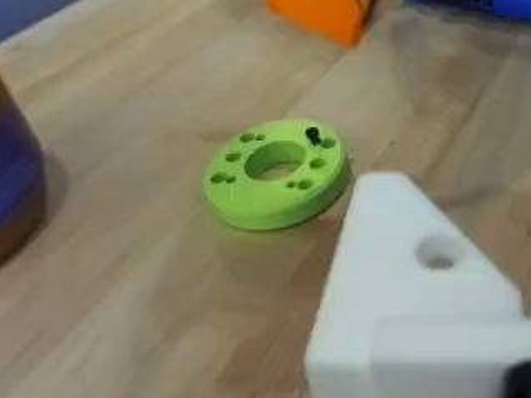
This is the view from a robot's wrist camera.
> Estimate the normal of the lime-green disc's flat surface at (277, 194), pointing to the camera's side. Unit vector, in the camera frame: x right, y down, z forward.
(-0.27, -0.69, -0.67)
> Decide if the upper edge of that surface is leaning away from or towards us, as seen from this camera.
away
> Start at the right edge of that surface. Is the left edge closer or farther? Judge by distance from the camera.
farther
